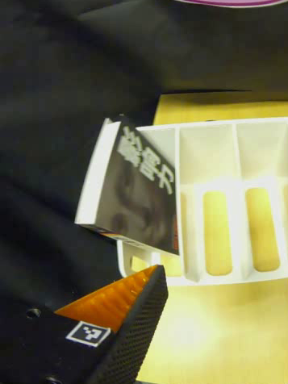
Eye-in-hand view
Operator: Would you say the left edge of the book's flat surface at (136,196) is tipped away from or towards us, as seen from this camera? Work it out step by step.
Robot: Normal (right, down, forward): x=0.84, y=-0.09, z=-0.53
Result: towards us
